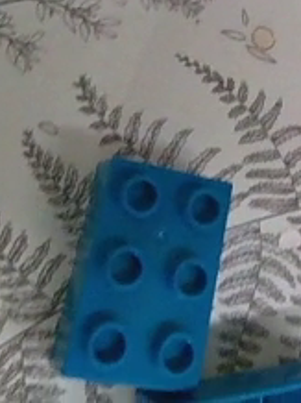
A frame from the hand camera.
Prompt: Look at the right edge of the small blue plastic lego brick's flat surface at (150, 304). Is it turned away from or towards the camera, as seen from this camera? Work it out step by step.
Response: Normal (right, down, forward): [0.26, -0.03, -0.97]
Result: Away

